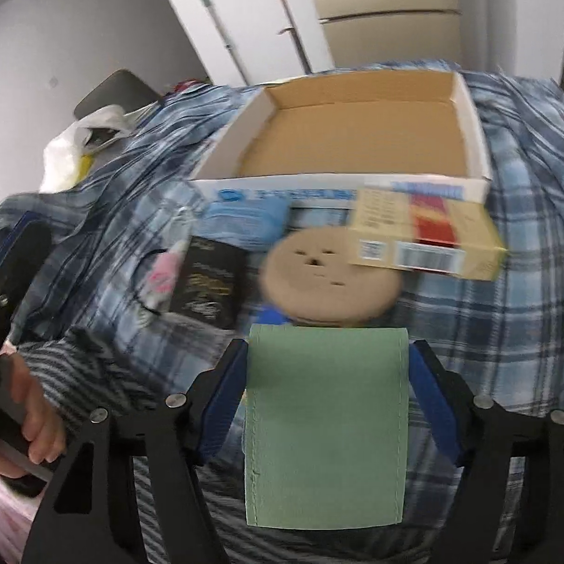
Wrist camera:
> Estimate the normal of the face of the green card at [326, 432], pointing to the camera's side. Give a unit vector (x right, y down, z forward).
(-0.19, -0.35, -0.92)
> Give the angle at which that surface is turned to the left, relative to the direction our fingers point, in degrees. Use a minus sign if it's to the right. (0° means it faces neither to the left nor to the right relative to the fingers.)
4
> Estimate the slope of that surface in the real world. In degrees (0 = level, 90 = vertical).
13 deg.
